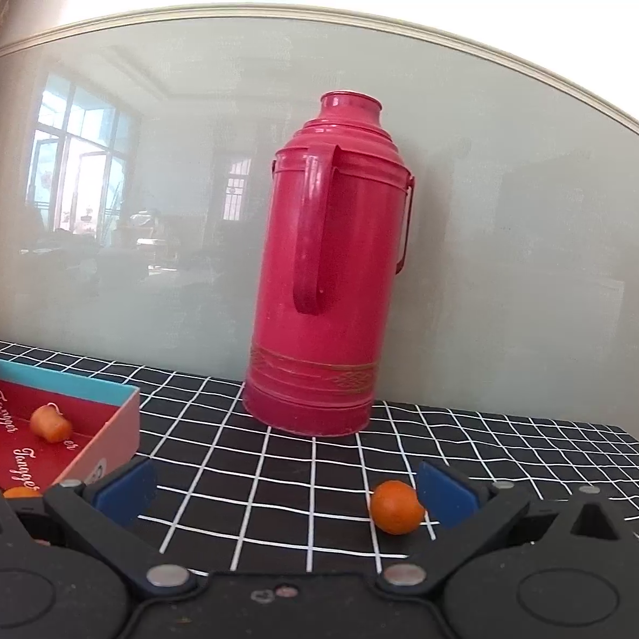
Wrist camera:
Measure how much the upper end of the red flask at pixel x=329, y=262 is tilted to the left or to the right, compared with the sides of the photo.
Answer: 9° right
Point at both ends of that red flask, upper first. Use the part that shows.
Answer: x=355, y=93 and x=299, y=433
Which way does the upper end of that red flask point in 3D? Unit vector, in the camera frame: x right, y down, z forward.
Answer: [0.17, -0.96, -0.22]
